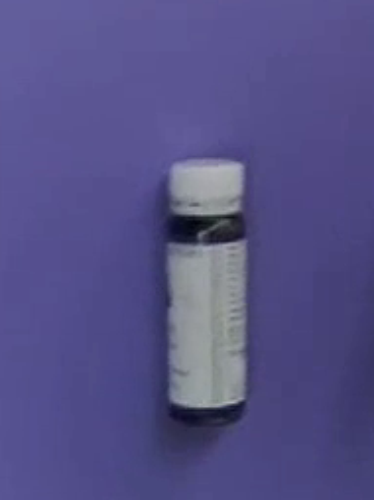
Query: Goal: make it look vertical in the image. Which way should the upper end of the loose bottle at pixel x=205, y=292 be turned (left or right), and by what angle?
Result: 0°
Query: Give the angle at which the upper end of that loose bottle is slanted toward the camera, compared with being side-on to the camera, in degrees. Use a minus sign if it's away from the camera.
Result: 8
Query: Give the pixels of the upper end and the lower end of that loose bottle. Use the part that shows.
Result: x=205, y=158 and x=205, y=422
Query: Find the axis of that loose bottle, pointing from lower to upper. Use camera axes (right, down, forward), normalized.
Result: x=-0.01, y=-0.99, z=-0.11
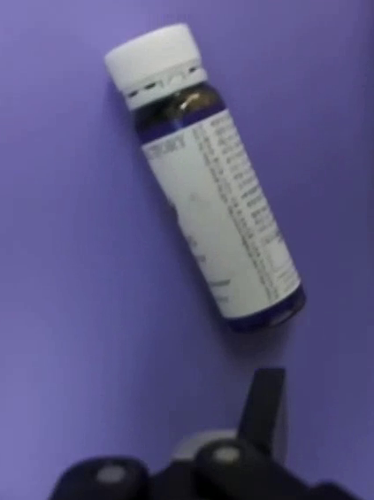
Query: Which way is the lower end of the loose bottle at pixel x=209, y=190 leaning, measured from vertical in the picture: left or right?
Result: Right
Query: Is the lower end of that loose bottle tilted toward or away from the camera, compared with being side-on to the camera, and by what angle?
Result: Away from the camera by 4°
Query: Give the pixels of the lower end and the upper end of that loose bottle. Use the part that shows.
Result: x=272, y=326 and x=138, y=36
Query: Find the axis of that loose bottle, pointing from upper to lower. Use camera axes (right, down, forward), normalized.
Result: x=0.42, y=0.90, z=0.13
